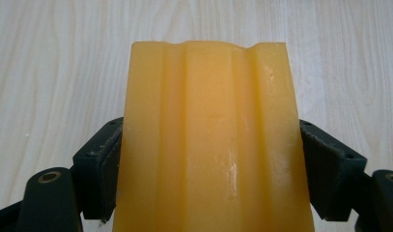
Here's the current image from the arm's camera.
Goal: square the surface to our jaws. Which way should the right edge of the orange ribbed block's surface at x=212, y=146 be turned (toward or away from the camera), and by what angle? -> turn it 1° away from the camera
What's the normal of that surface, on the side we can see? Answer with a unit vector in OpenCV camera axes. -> x=0.02, y=-0.24, z=-0.97
